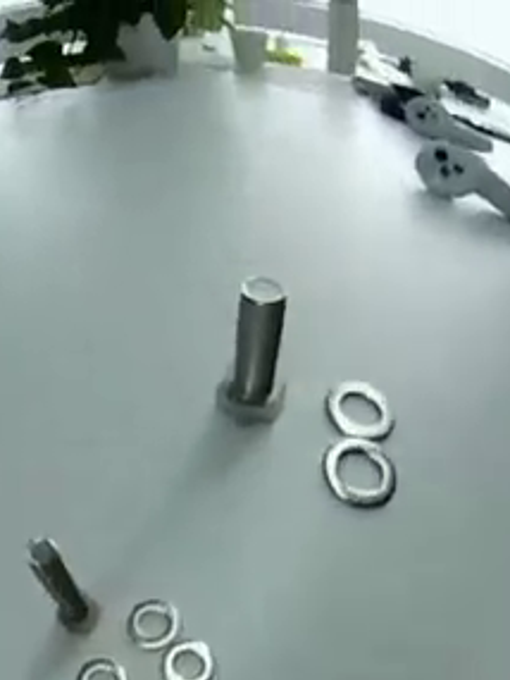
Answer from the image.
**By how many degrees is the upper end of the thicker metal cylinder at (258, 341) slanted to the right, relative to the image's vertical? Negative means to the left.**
8

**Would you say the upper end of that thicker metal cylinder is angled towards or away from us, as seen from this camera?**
Towards us.

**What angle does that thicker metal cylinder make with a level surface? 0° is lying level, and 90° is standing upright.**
87°.

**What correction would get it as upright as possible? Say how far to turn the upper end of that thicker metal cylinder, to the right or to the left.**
0°.

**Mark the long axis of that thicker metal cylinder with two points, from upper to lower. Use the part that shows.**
(266, 278) and (249, 405)

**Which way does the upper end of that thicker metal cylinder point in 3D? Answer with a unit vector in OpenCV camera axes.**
(0.12, -0.77, -0.62)

